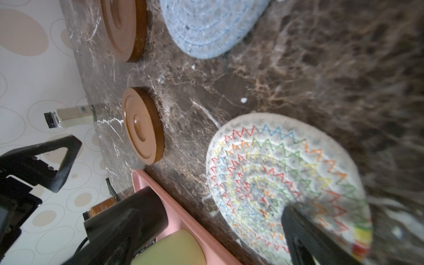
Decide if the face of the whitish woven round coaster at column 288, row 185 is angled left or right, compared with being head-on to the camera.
left

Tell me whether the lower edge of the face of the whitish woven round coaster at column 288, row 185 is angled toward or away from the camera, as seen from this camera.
away from the camera

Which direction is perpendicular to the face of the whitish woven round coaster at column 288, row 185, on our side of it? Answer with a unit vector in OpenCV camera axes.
x=-0.65, y=0.28, z=-0.71

